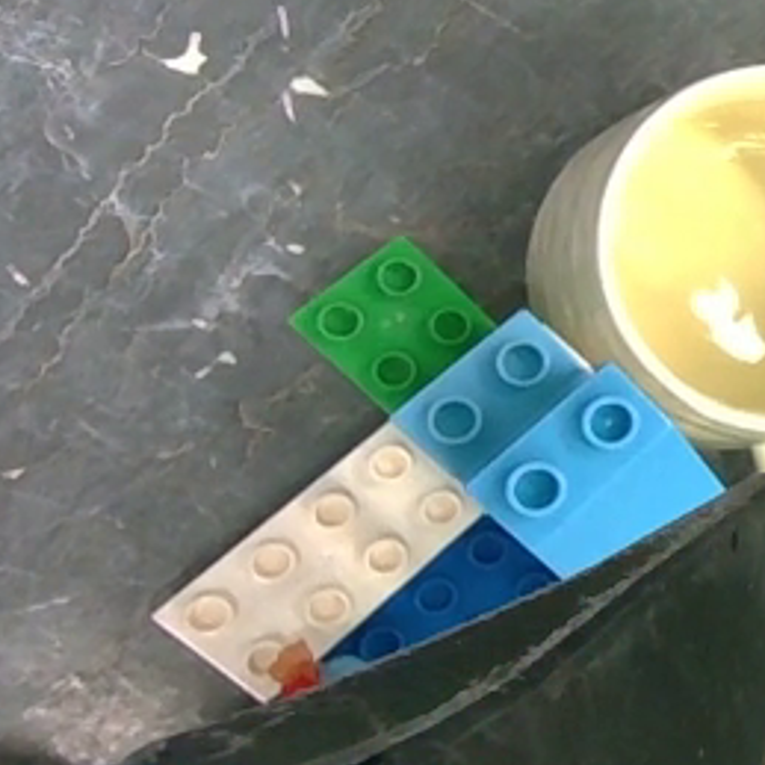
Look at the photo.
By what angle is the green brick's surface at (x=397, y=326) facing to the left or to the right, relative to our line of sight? 1° right
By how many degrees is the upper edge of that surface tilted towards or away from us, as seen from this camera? 6° away
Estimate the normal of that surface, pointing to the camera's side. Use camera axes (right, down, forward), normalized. (0.00, -0.06, -1.00)
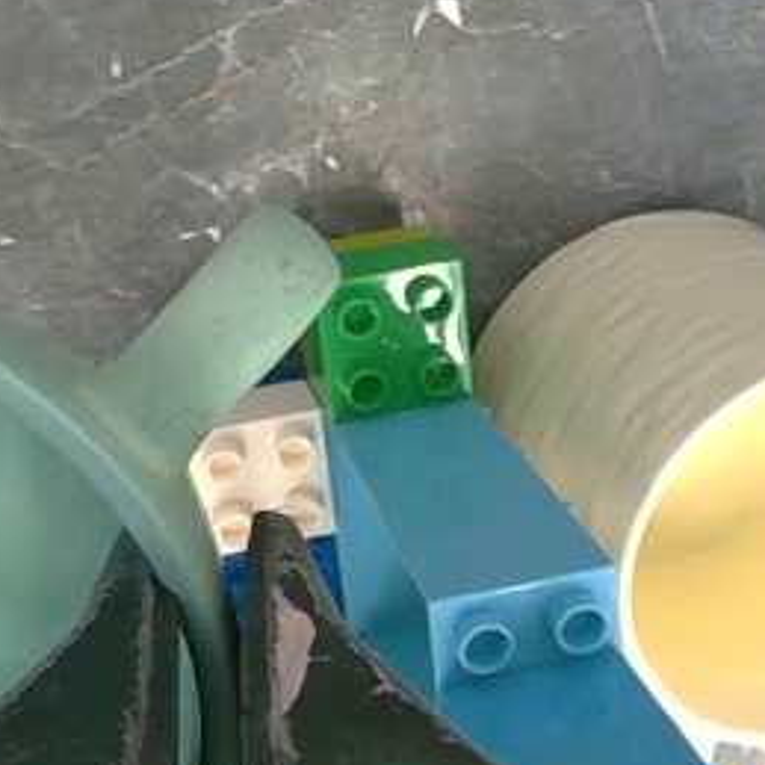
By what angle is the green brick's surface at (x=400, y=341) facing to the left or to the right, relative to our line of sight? 16° right
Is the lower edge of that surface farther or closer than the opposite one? Farther
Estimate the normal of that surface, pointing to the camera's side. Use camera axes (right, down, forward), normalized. (0.25, 0.33, -0.91)
